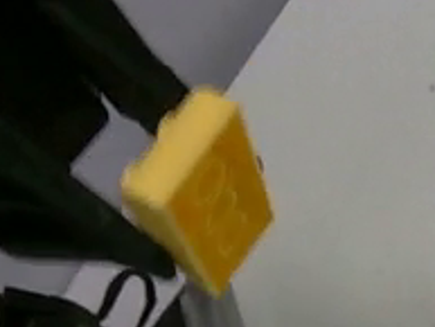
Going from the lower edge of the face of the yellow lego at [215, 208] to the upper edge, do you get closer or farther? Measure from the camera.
closer
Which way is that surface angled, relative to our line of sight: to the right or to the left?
to the right
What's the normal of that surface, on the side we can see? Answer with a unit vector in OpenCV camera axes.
x=0.68, y=0.41, z=-0.61
